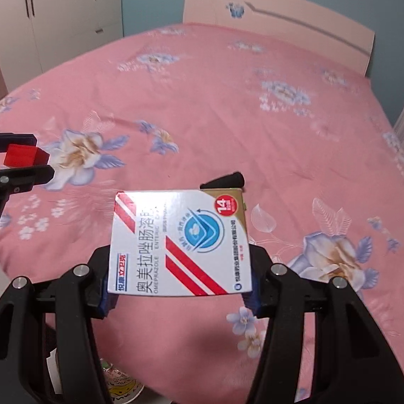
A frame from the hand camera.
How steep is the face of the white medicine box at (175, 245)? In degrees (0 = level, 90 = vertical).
16 degrees
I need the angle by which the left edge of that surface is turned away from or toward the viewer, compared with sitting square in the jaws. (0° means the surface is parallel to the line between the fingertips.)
1 degree away
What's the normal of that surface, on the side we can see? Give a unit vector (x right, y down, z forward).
[0.08, -0.33, -0.94]
